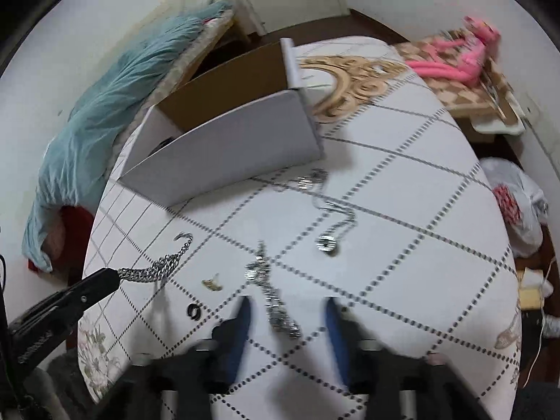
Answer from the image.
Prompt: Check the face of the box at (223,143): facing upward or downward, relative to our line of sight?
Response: Down.

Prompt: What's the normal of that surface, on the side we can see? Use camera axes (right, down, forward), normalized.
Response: x=0.06, y=0.88, z=-0.47

